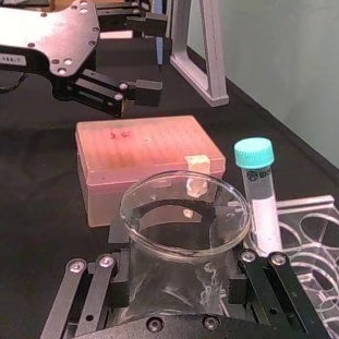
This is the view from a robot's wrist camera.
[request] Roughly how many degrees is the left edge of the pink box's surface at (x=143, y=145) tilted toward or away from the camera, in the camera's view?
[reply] toward the camera by 7°
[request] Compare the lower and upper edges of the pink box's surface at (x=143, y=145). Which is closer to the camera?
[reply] the lower edge
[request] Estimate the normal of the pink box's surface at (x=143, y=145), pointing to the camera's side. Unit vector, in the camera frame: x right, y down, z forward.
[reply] x=0.10, y=-0.78, z=-0.61
